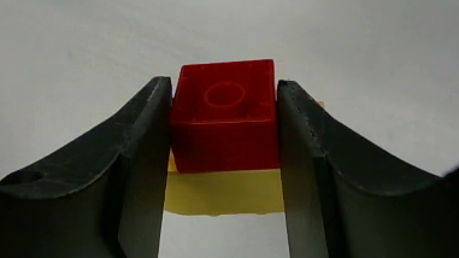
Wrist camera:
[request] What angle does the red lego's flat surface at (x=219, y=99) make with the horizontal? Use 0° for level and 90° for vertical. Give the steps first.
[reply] Normal (right, down, forward): (-0.11, -0.71, -0.70)
Up: (-0.15, 0.10, -0.98)
Result: 51°
